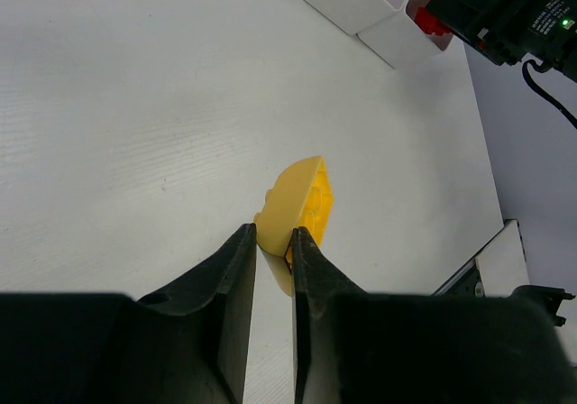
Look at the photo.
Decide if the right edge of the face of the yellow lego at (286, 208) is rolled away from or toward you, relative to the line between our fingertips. Toward
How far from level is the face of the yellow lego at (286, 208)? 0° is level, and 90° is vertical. 68 degrees
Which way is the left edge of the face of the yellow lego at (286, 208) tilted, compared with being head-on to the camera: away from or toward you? Away
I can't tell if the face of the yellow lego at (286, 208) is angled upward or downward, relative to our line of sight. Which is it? Up
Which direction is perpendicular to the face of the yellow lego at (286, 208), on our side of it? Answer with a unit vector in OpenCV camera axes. [-0.31, -0.68, -0.66]
